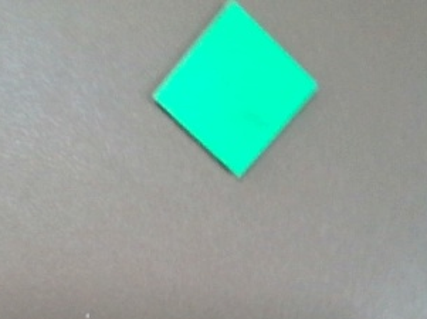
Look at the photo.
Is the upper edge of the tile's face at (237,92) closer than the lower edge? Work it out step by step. Normal (right, down, forward): (0.17, -0.12, -0.98)
Result: No
